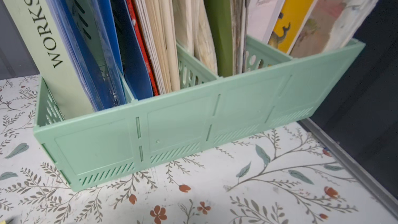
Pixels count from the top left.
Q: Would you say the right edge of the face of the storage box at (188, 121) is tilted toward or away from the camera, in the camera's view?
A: away
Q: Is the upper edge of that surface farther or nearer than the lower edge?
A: nearer
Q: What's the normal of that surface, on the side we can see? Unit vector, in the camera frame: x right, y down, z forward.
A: (0.49, 0.59, -0.64)
